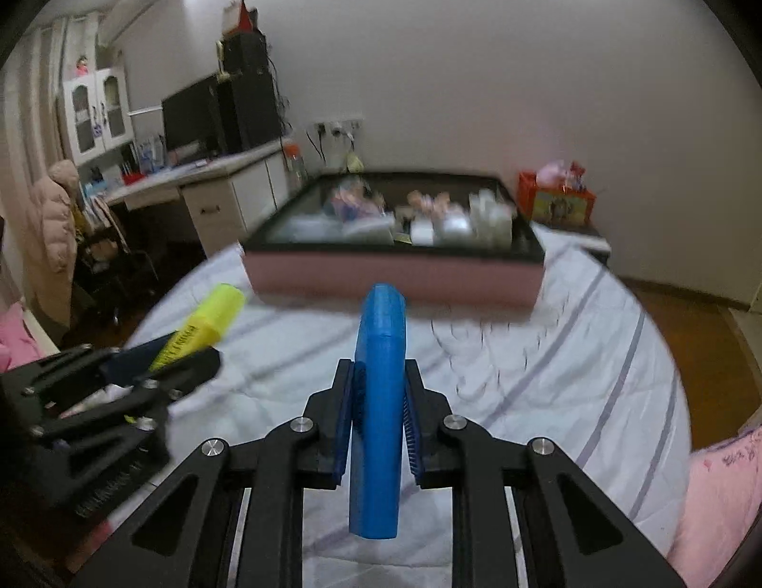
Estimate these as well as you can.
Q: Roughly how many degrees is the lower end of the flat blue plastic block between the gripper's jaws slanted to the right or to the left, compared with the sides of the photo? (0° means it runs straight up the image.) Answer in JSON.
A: {"direction": "left", "degrees": 2}
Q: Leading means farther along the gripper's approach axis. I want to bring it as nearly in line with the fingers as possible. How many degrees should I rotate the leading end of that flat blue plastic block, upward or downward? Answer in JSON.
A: {"turn": "down", "degrees": 45}
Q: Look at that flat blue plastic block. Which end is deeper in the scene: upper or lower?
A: The upper end.
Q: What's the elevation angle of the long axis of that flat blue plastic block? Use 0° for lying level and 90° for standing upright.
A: 21 degrees.
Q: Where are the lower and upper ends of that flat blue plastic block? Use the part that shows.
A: x=372, y=539 and x=382, y=284
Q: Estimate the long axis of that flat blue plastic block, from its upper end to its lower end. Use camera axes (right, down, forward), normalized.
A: (-0.03, 0.86, -0.51)
